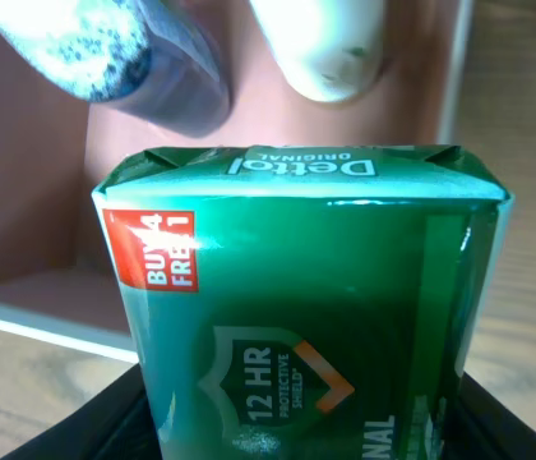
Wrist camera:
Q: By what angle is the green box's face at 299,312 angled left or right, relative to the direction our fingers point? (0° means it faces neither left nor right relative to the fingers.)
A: left by 2°
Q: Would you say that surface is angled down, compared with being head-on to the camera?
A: yep
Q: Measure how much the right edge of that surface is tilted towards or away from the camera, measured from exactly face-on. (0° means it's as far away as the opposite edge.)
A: towards by 3°
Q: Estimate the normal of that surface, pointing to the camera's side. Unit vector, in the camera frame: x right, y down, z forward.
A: [-0.11, 0.38, -0.92]
